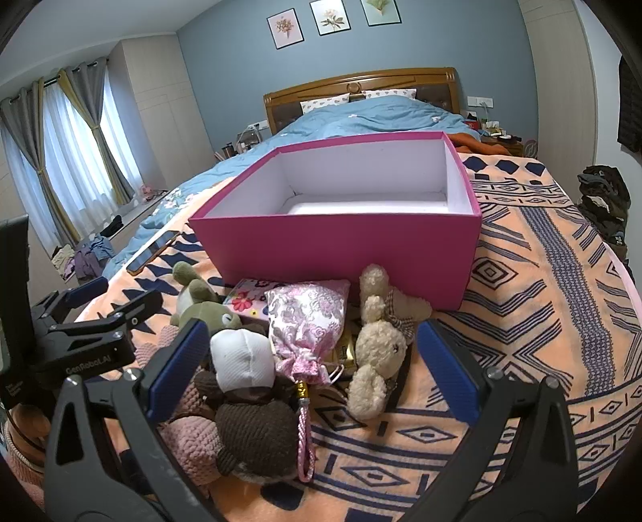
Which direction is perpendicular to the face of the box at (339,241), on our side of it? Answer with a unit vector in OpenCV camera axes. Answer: (-0.29, 0.66, -0.69)
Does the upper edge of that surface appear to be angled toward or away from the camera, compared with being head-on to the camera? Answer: Toward the camera.
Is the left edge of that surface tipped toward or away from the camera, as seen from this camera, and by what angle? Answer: Away from the camera by 17°.
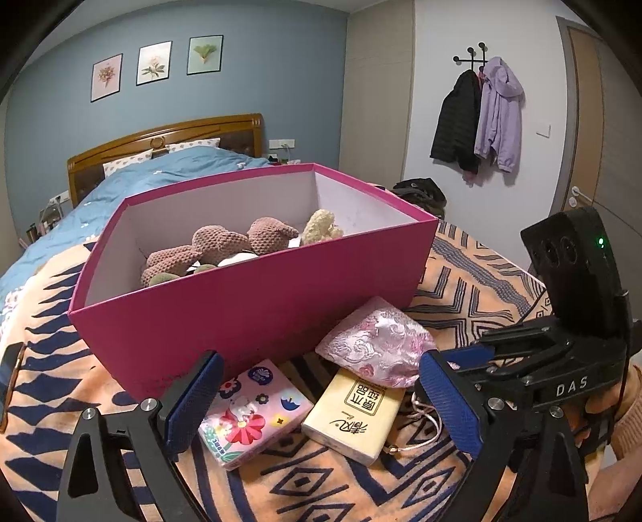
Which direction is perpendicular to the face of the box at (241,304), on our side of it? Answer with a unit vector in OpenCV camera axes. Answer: (0.51, 0.49, -0.71)
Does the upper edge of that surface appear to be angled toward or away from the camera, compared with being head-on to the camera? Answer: Toward the camera.
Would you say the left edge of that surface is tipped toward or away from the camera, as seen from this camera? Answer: Toward the camera.
